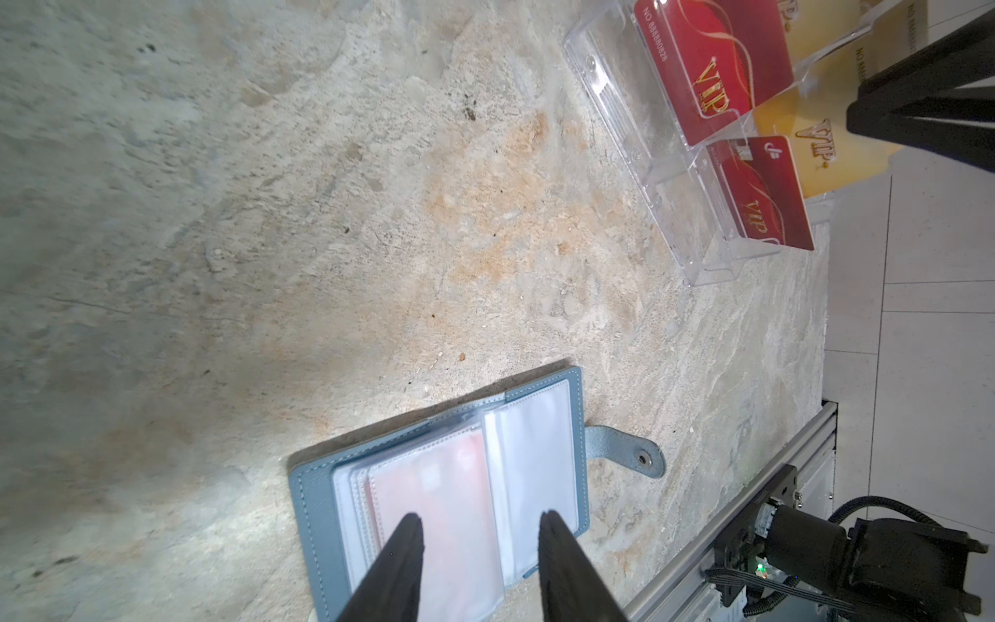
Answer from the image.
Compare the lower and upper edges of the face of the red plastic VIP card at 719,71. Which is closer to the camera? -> upper
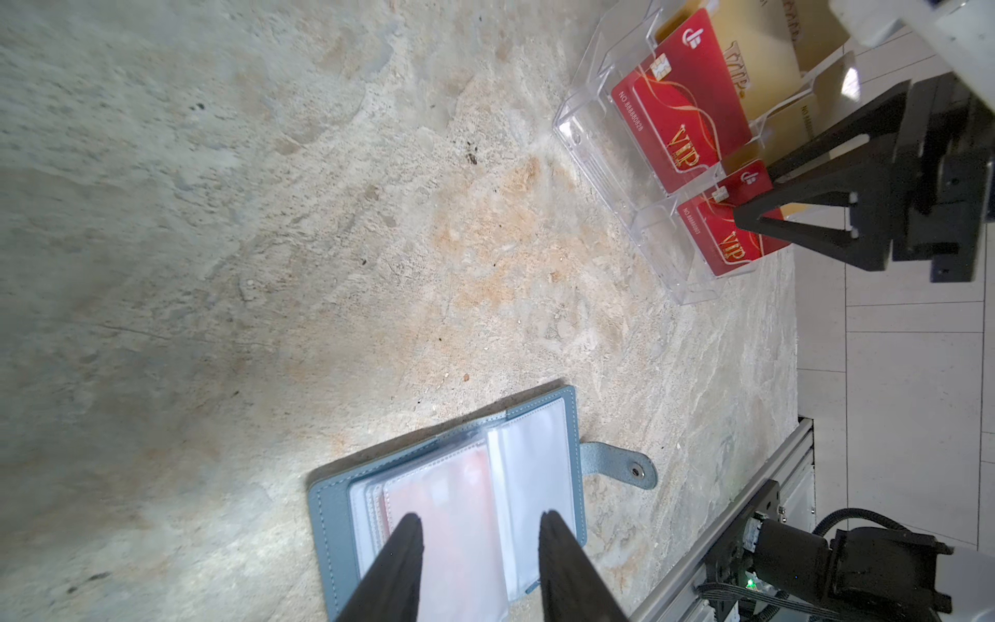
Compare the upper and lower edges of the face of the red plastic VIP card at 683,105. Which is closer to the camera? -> upper
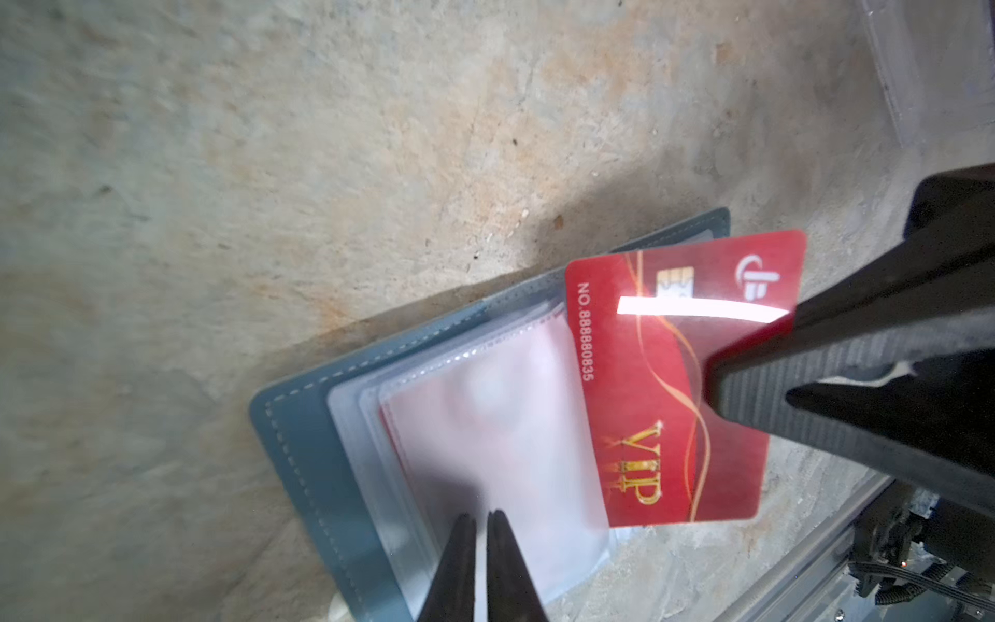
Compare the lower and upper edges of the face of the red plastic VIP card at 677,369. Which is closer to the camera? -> upper
